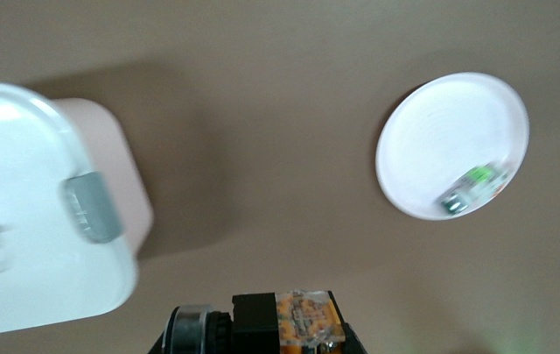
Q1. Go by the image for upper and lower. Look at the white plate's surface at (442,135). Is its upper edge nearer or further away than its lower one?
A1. Nearer

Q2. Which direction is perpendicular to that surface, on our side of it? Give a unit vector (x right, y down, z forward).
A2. [0.00, 0.33, -0.95]

